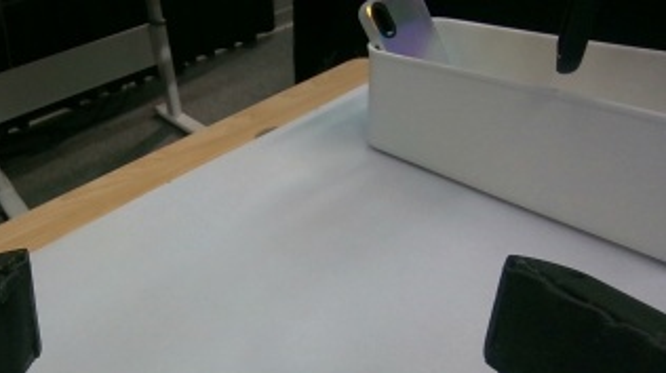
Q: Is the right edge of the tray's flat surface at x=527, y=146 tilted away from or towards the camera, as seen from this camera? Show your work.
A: Normal (right, down, forward): x=-0.65, y=0.44, z=-0.62
Result: Towards
